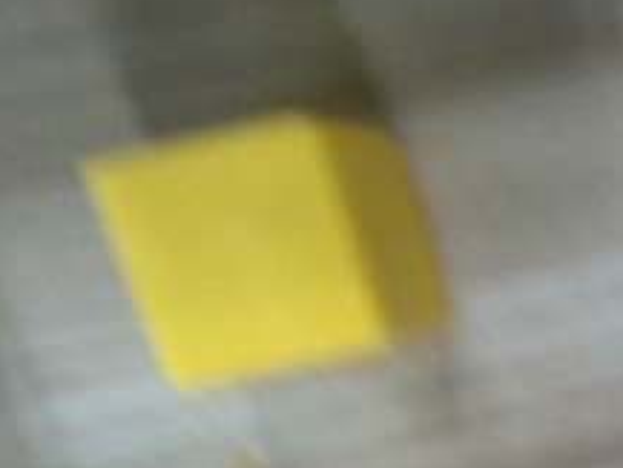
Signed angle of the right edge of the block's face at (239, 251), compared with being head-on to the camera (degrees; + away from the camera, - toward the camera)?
-26

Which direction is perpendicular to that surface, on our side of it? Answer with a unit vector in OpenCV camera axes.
[-0.40, 0.01, -0.92]

